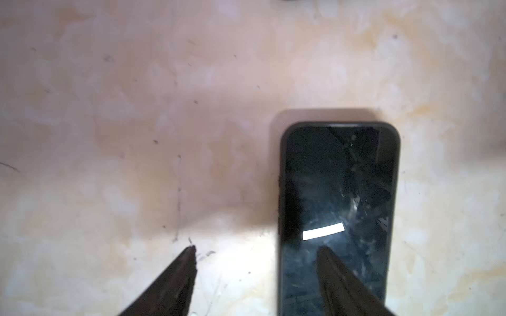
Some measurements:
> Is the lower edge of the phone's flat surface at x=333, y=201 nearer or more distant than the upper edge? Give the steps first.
Normal (right, down, forward): [0.03, 0.16, -0.99]
Result: more distant
